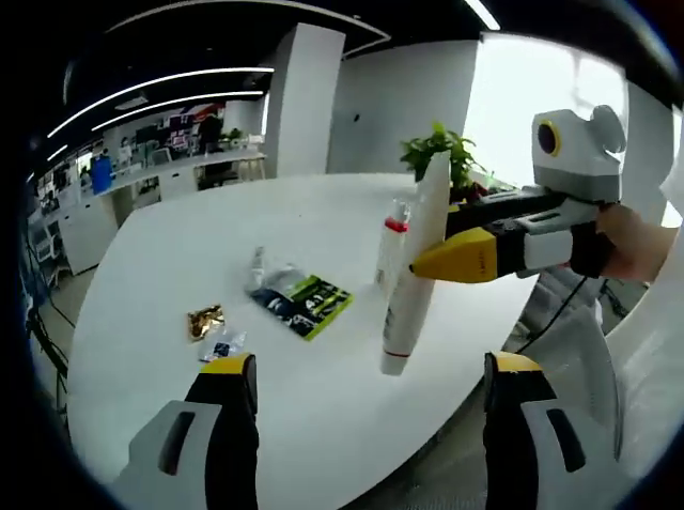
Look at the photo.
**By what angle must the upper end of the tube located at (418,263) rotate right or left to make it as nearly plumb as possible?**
turn it 3 degrees right

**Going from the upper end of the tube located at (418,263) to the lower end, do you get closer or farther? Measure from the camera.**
farther

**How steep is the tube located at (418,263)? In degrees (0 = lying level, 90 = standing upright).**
85 degrees

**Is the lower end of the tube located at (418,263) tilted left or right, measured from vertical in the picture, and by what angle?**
13 degrees left

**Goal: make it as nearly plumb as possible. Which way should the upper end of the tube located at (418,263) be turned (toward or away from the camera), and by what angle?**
turn it 4 degrees toward the camera

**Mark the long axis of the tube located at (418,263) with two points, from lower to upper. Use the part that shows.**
(388,374) and (439,150)

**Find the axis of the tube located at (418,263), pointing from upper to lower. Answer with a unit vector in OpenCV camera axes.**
[-0.05, 0.90, 0.44]

